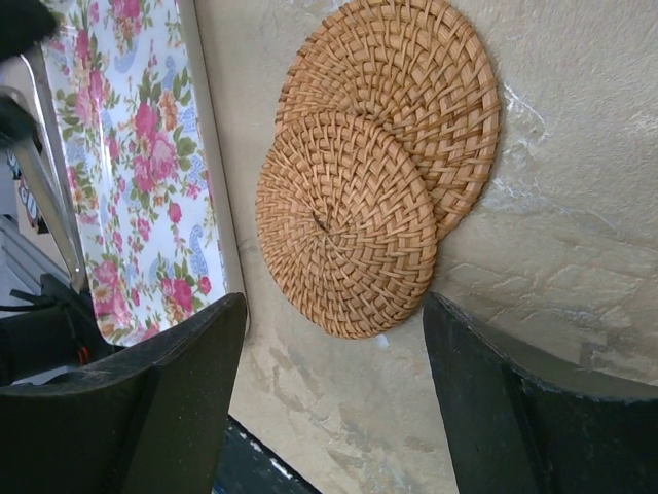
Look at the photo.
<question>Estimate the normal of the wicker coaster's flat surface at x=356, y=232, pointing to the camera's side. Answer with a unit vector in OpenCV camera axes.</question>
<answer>[-0.65, 0.17, -0.74]</answer>
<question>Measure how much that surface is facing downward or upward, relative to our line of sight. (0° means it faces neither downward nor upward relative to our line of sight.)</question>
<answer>10 degrees downward</answer>
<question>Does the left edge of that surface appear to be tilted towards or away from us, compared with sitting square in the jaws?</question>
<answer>away from us</answer>
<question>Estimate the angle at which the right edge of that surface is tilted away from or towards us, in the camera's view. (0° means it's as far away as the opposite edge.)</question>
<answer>37 degrees towards us</answer>
